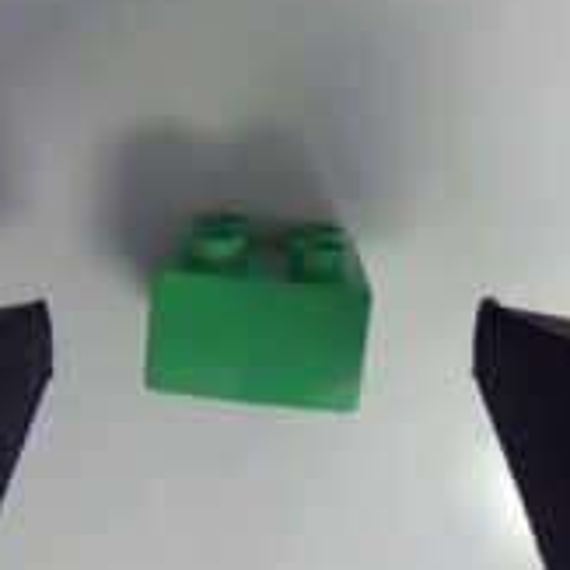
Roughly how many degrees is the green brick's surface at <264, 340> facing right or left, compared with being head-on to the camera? left by 3 degrees
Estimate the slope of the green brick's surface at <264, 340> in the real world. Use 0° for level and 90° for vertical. 0 degrees
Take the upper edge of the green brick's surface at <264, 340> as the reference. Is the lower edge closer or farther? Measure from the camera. farther
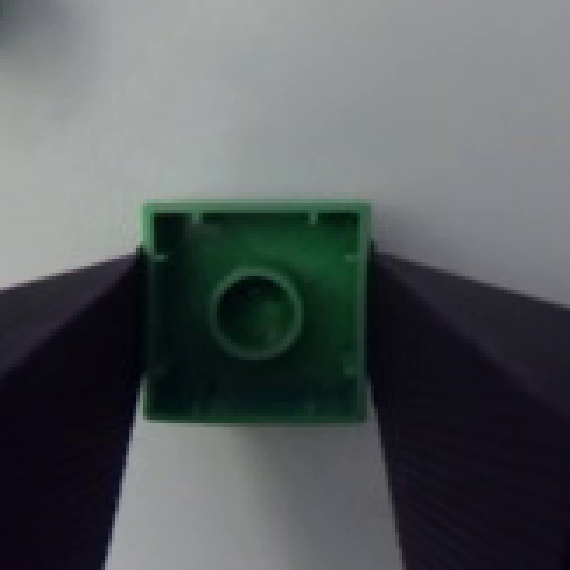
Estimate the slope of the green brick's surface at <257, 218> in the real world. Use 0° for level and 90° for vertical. 3 degrees
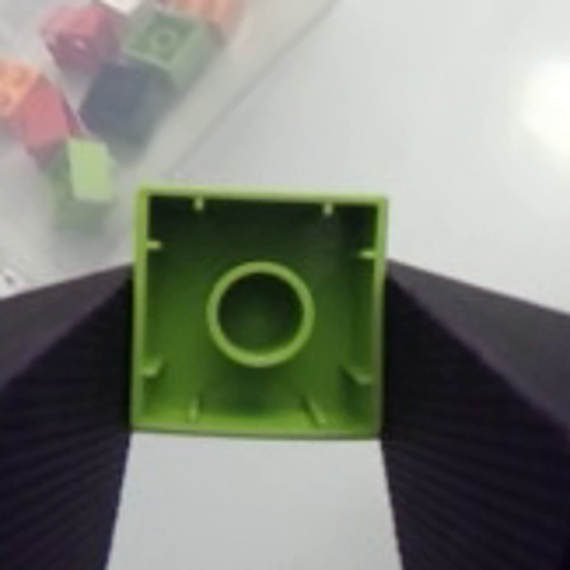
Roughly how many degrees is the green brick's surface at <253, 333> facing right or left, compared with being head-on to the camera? right by 4 degrees
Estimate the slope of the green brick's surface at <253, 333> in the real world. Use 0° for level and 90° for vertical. 22 degrees
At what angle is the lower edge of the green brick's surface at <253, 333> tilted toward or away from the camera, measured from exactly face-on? toward by 1 degree
